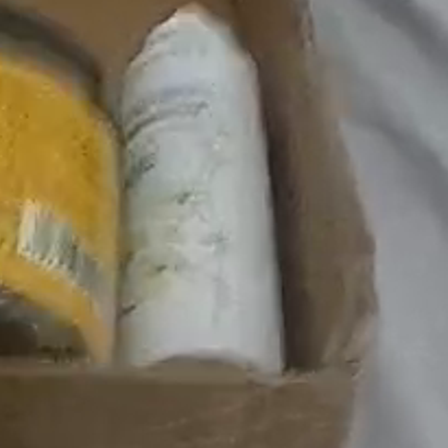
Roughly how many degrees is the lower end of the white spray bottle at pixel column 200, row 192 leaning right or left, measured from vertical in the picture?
3 degrees right
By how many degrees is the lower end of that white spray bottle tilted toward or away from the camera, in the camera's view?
56 degrees toward
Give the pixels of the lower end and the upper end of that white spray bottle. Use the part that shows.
column 209, row 377 and column 187, row 7
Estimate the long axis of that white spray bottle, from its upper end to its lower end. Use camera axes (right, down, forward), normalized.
[0.05, 0.60, -0.80]
